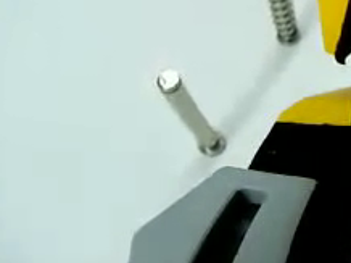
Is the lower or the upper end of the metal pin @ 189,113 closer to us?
the upper end
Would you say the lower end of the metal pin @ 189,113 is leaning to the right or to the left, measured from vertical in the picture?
to the right
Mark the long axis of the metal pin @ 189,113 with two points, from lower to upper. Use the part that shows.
220,153 and 161,71
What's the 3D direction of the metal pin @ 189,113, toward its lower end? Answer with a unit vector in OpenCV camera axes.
x=0.40, y=0.48, z=0.78
